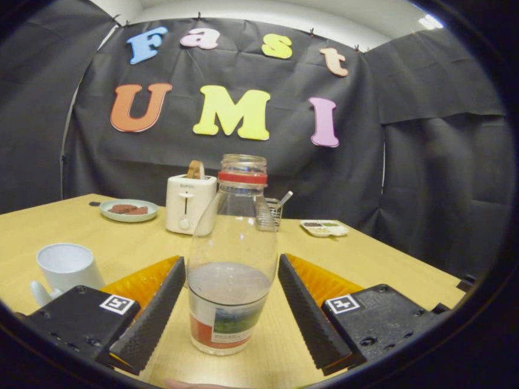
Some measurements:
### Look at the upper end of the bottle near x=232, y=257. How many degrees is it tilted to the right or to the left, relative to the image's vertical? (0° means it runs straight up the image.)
7° right.

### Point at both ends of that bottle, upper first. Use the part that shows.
x=243, y=154 and x=219, y=355

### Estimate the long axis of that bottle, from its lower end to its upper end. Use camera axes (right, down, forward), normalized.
[0.08, -0.99, 0.07]

